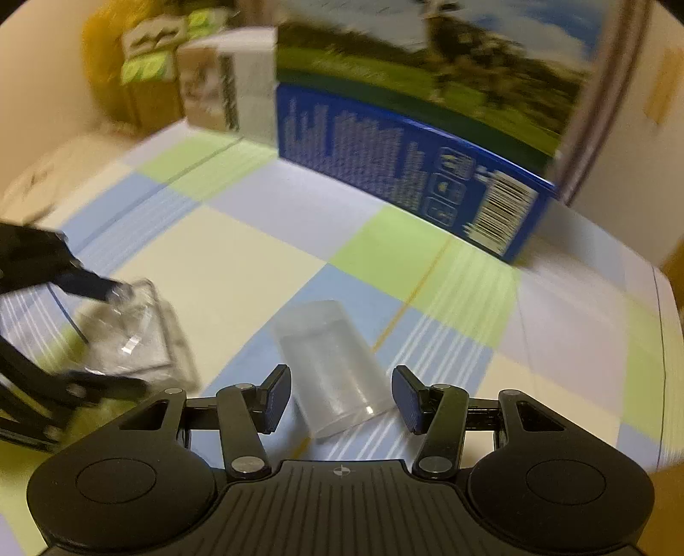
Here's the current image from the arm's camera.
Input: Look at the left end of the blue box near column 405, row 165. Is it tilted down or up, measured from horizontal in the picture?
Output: up
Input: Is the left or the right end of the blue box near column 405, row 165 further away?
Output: the left end
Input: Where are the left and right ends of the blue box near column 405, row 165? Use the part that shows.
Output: column 267, row 115 and column 534, row 234
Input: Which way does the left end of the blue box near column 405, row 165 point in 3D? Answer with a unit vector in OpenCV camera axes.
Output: (-0.83, -0.48, 0.27)
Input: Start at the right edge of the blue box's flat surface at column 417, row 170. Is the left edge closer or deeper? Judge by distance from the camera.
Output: deeper
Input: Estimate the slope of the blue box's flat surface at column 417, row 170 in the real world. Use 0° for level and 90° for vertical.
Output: 88 deg
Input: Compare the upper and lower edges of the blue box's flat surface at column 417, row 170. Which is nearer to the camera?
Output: the upper edge
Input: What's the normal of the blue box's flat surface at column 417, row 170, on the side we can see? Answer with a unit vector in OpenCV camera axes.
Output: (-0.54, 0.60, -0.59)
